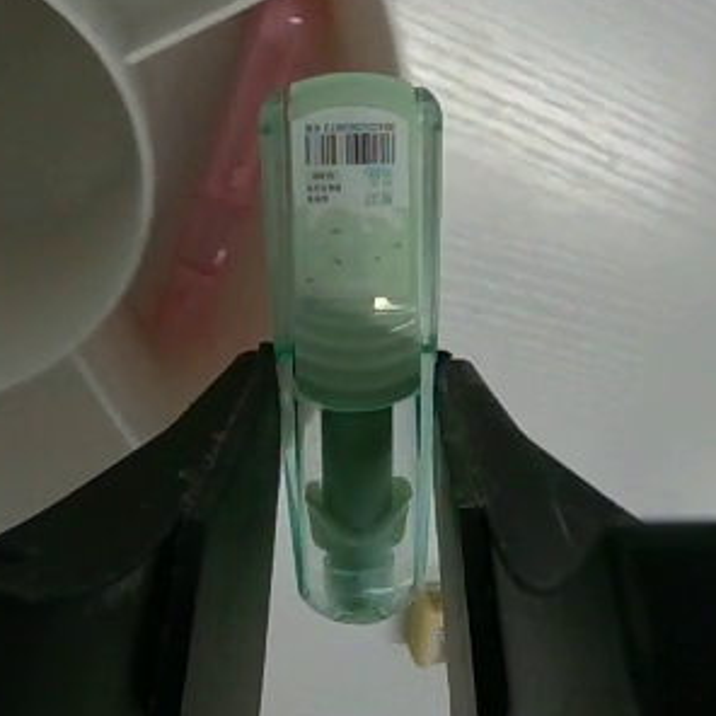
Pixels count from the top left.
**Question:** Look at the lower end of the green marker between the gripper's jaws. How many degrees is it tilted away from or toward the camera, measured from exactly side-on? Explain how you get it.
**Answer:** Ends: lower column 362, row 621; upper column 353, row 75
Axis, upper to lower (right, down, forward): [0.02, 0.97, 0.25]
Result: 15 degrees away

